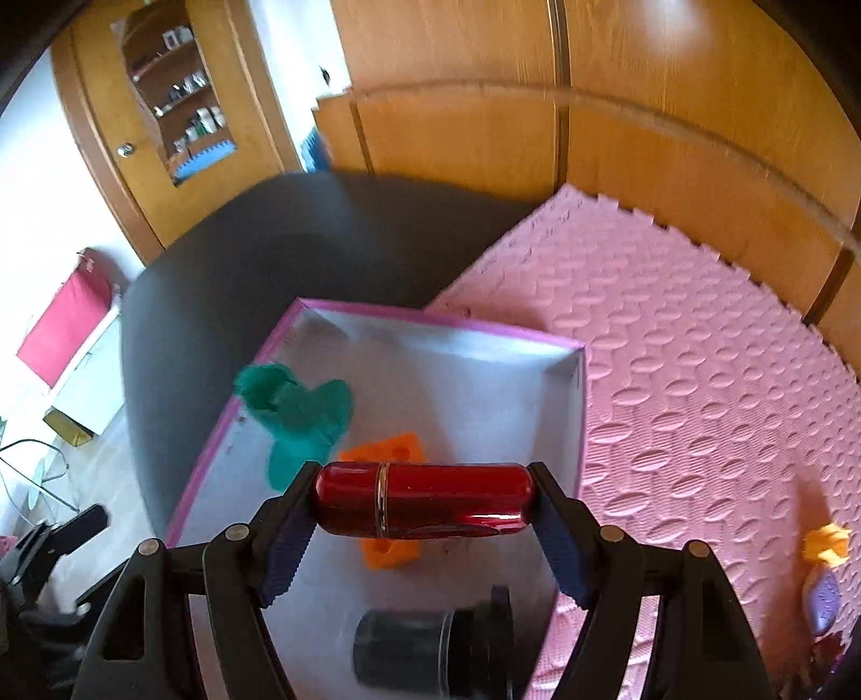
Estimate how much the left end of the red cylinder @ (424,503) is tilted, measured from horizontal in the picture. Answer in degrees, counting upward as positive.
0

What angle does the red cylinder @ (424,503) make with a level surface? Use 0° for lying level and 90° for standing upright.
7 deg

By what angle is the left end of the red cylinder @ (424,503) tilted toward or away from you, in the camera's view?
2 deg toward

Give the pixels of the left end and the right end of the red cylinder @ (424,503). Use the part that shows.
(315,499) and (534,498)

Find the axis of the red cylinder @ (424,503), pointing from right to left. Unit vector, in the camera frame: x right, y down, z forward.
x=-1.00, y=-0.01, z=-0.05

